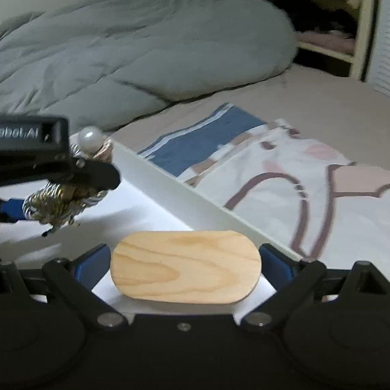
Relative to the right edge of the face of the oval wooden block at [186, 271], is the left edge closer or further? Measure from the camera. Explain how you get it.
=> Normal (right, down, forward): [-0.12, -0.52, -0.85]
Result: Further
